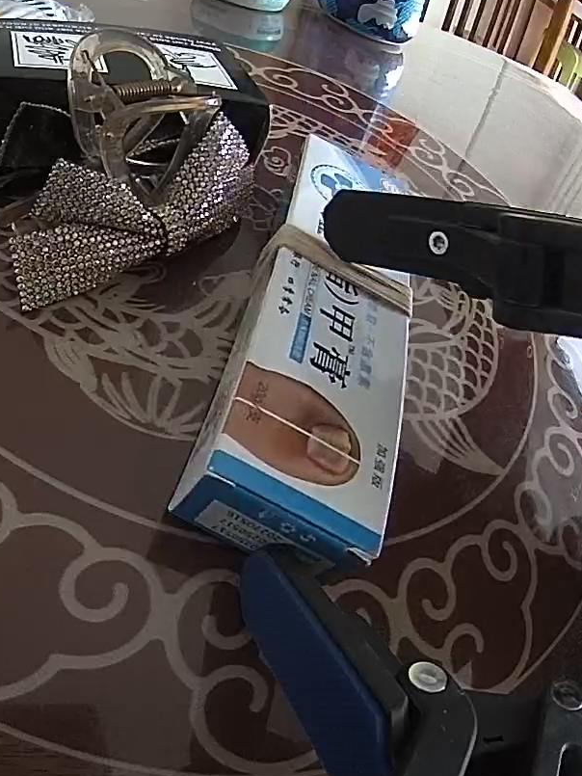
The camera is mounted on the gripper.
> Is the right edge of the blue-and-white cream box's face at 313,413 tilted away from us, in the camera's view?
yep
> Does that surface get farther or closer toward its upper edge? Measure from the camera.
farther
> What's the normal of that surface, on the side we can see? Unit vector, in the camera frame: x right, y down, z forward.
(0.43, -0.55, -0.72)
